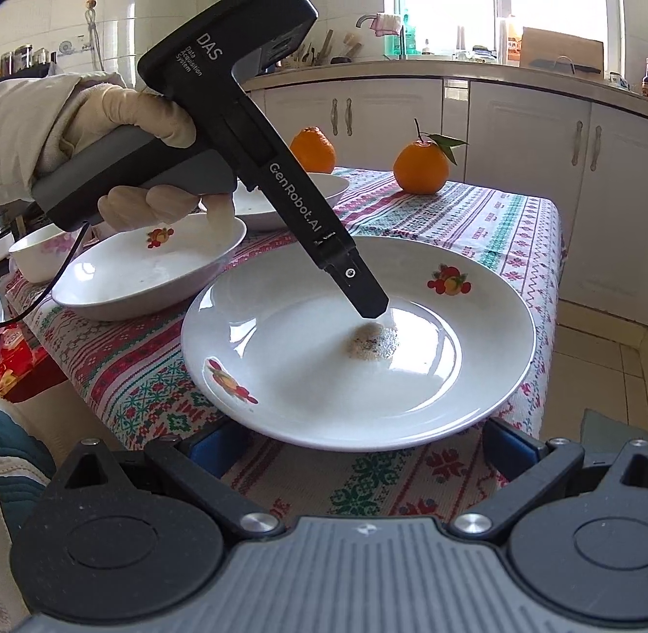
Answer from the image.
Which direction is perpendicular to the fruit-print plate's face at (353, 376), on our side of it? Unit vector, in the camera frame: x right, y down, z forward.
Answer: x=-0.06, y=-0.89, z=-0.45
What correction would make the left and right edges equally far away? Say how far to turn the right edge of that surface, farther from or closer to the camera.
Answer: turn it 2° farther from the camera
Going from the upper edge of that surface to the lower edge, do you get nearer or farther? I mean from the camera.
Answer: nearer
